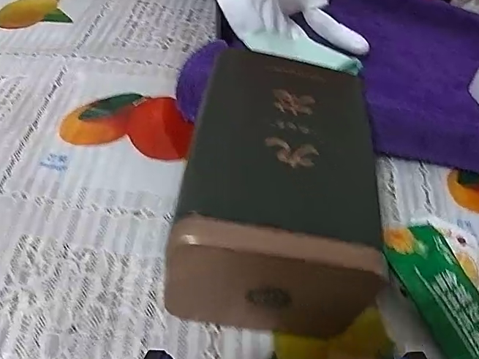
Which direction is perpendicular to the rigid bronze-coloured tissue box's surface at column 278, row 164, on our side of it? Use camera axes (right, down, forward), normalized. [0.15, -0.65, -0.75]
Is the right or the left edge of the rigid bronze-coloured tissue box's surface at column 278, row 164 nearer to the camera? Left.
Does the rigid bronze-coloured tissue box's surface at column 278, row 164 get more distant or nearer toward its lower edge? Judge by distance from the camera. Nearer.
